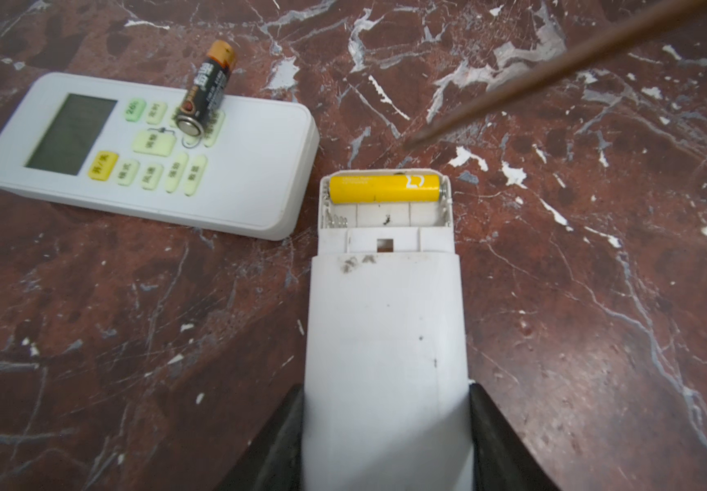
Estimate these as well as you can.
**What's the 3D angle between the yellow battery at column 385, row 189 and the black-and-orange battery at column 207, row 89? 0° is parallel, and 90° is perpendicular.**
85°.

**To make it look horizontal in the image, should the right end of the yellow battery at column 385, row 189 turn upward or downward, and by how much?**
Turn it downward by 2°.

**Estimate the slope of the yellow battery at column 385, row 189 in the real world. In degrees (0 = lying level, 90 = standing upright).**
2°.

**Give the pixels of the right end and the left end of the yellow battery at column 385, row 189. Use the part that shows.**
column 440, row 187 and column 329, row 191

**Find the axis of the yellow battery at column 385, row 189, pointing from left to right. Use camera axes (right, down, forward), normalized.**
[0.98, -0.02, -0.20]

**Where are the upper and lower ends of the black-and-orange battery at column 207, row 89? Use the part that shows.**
column 228, row 44 and column 185, row 133

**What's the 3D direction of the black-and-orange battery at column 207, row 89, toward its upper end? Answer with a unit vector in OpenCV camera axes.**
[0.15, -0.91, 0.38]

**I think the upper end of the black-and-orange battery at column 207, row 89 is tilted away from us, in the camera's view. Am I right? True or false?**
True.

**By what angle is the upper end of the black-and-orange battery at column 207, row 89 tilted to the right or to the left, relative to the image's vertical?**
To the right by 26°.

